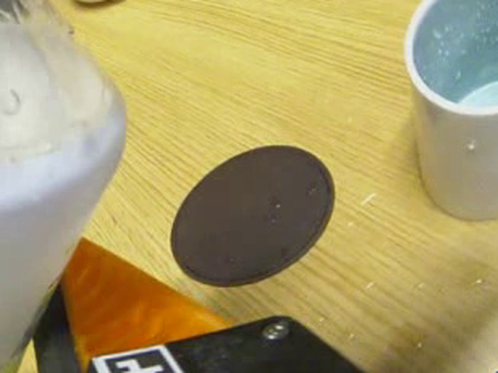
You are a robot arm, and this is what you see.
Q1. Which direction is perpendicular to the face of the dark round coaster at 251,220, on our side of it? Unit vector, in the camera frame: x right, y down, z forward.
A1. x=-0.33, y=-0.49, z=-0.81

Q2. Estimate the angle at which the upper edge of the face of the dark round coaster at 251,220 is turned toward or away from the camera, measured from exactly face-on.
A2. Away by 27 degrees

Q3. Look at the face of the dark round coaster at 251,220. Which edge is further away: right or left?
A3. Left

